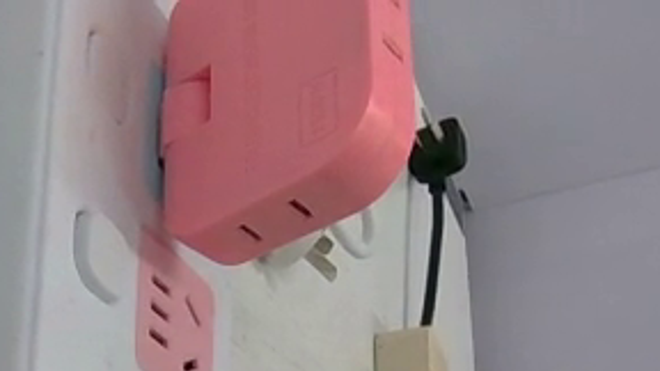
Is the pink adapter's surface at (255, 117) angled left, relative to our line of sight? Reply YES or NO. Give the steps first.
Normal (right, down, forward): (-0.57, -0.35, -0.74)
Result: YES
